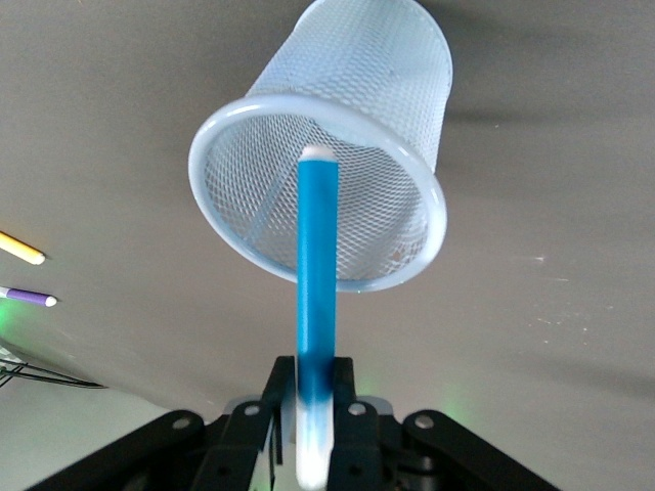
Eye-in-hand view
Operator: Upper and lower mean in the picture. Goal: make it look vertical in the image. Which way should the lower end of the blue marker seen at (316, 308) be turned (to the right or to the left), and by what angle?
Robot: turn it 1 degree right
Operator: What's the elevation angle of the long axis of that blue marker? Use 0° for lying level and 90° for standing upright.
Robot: 37 degrees
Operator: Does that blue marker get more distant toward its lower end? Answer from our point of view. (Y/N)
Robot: Y
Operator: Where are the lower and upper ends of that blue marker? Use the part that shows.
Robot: (313, 489) and (318, 146)
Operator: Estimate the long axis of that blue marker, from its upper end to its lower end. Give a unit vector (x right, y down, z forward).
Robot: (-0.02, 0.98, 0.19)
